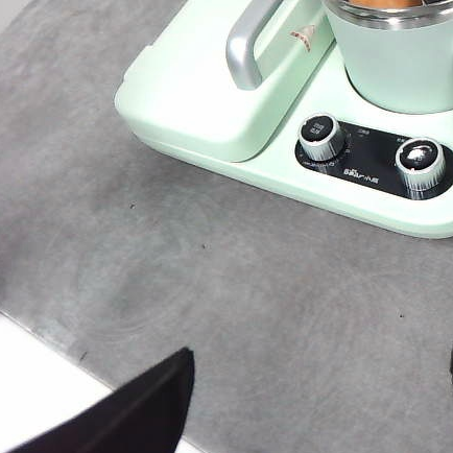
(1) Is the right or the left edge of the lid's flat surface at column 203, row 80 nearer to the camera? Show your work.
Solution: Normal (right, down, forward): x=-0.46, y=-0.45, z=-0.76
Result: Right.
